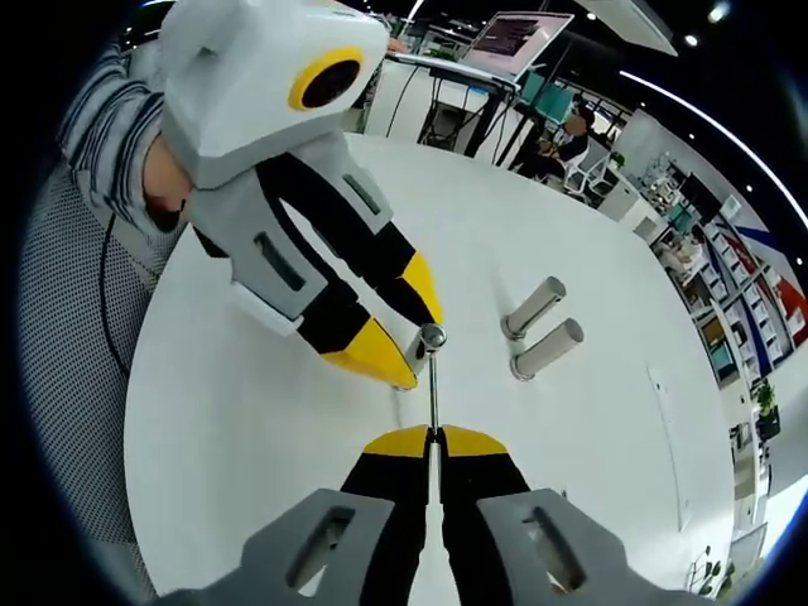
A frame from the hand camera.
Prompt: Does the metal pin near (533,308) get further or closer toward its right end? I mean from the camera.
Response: closer

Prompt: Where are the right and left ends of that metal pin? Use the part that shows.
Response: (560,281) and (505,334)

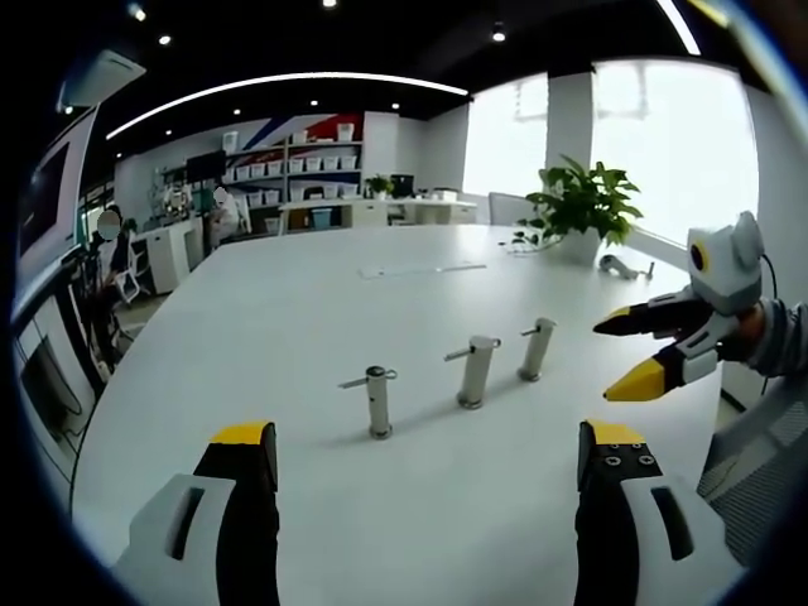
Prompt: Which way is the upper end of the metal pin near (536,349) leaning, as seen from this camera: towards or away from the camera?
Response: towards the camera

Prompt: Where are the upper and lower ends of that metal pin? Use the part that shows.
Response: (546,318) and (526,380)

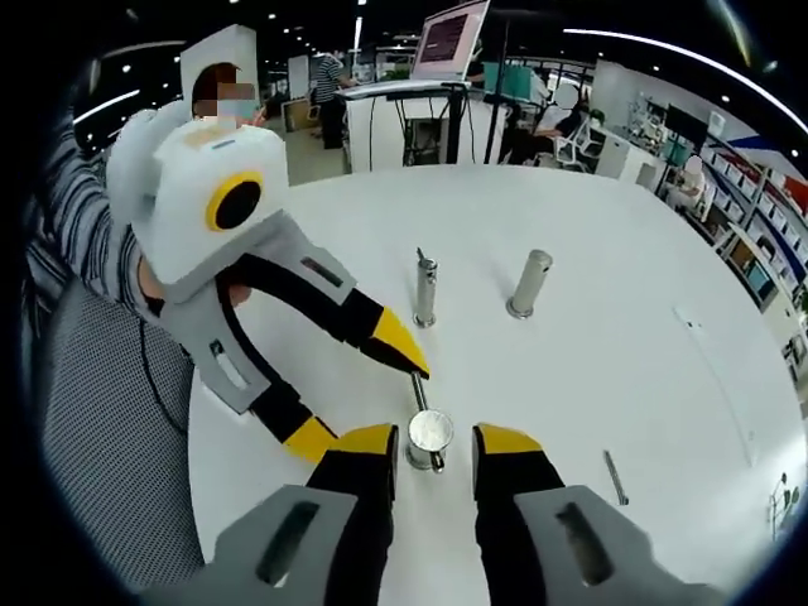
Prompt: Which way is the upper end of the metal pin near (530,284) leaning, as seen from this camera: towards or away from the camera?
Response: towards the camera

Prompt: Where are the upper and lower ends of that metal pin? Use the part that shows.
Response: (543,251) and (515,317)

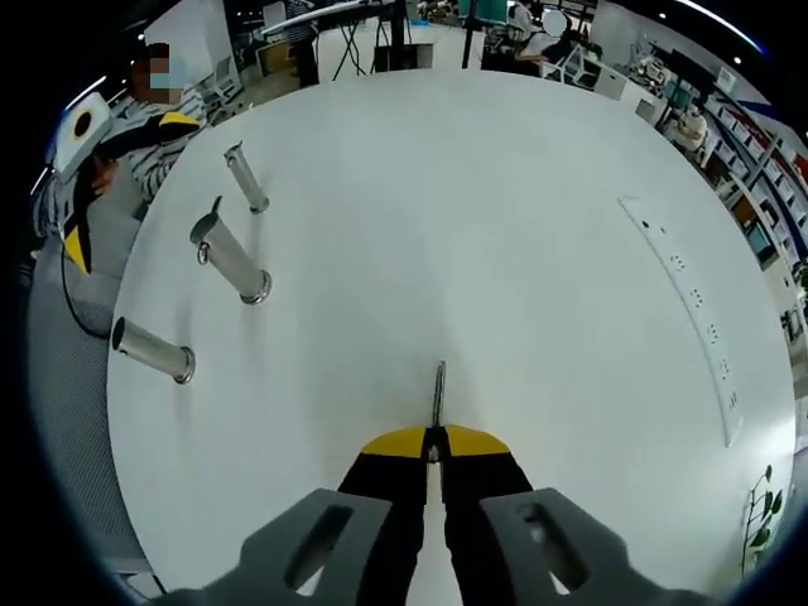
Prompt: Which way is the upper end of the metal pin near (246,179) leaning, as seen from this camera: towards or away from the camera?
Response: towards the camera

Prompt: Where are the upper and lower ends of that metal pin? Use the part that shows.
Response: (230,148) and (263,211)

